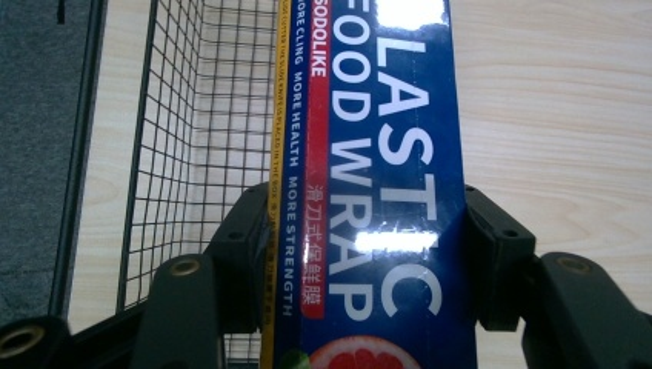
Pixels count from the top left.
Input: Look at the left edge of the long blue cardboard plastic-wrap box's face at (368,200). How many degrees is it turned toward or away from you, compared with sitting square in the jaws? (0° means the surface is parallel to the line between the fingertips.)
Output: Toward me by 7 degrees
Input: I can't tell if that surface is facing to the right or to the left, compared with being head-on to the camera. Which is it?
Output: To the right
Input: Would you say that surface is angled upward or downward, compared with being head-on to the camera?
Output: Upward
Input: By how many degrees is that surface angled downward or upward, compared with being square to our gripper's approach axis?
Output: Upward by 30 degrees
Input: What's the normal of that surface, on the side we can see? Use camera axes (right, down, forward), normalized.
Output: x=0.12, y=-0.22, z=-0.97
